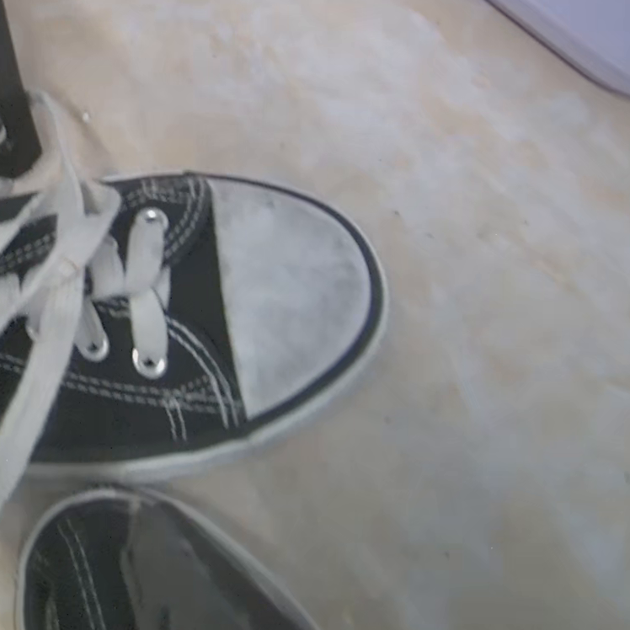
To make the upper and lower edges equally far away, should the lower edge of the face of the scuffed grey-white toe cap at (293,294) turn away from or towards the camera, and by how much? turn it 10° away from the camera
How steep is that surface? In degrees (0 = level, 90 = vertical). 3°
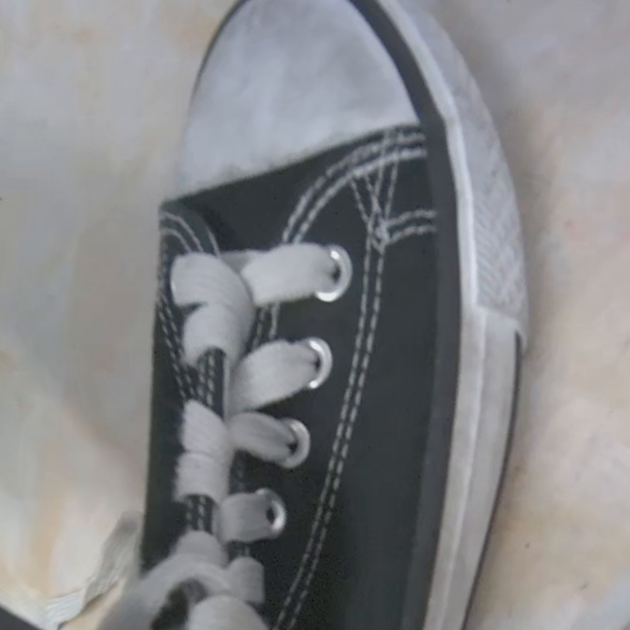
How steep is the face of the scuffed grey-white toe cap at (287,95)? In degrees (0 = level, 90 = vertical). 7°
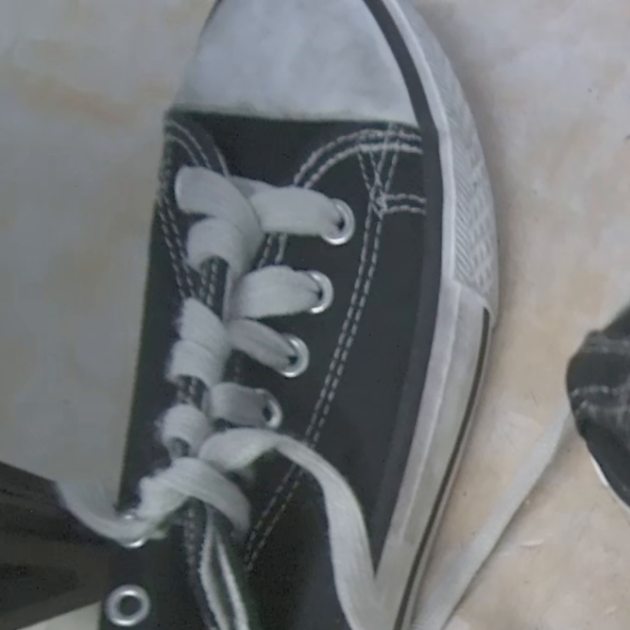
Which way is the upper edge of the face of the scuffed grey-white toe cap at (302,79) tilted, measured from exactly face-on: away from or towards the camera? away from the camera
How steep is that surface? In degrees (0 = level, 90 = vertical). 9°
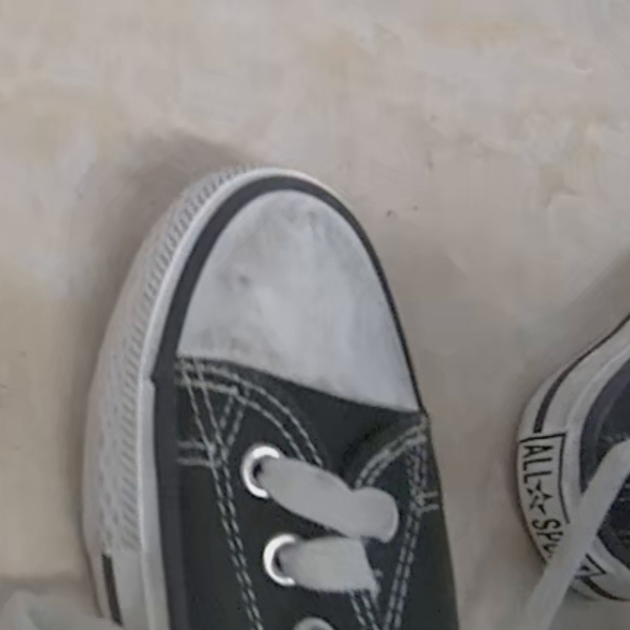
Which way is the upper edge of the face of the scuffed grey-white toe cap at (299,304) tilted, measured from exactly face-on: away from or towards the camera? away from the camera
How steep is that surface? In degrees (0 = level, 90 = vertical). 6°
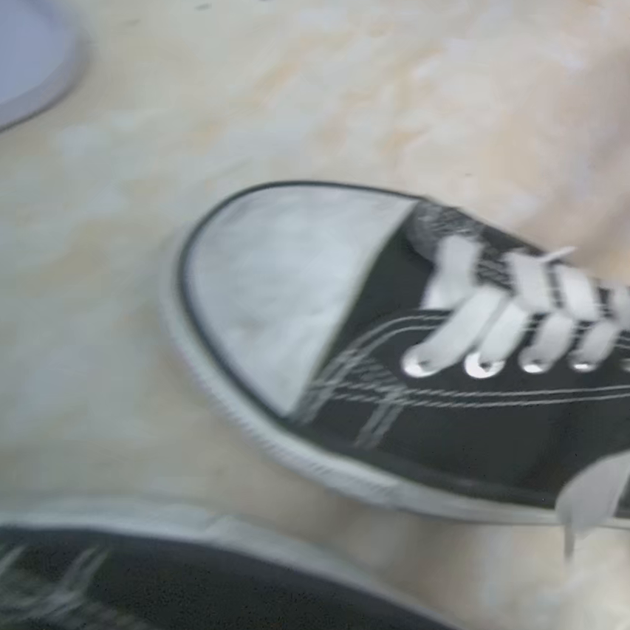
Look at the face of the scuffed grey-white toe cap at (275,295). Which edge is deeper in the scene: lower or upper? the upper edge
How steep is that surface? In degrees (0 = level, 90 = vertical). 12°
